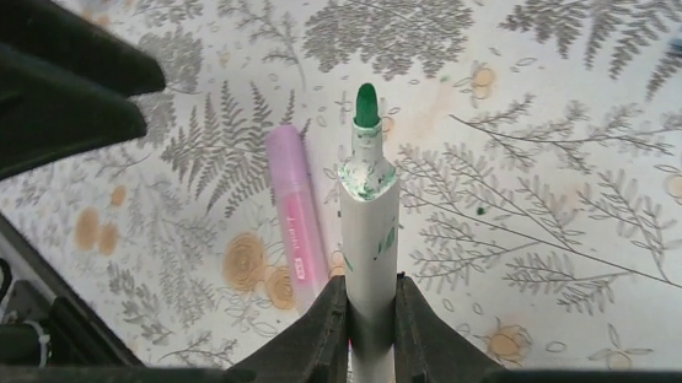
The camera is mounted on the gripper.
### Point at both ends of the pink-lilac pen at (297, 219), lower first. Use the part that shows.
(315, 311) and (278, 126)

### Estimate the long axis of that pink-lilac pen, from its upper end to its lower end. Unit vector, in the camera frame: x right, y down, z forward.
x=0.21, y=0.92, z=-0.32

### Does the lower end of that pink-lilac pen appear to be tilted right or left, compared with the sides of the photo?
right

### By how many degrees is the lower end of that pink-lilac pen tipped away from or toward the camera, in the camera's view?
17° toward

